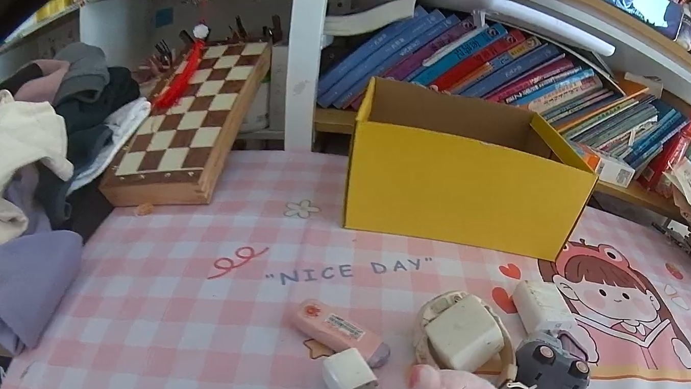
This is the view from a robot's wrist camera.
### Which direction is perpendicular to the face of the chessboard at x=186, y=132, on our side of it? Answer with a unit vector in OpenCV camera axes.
x=0.02, y=-0.57, z=-0.82

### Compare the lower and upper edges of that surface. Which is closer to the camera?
Lower

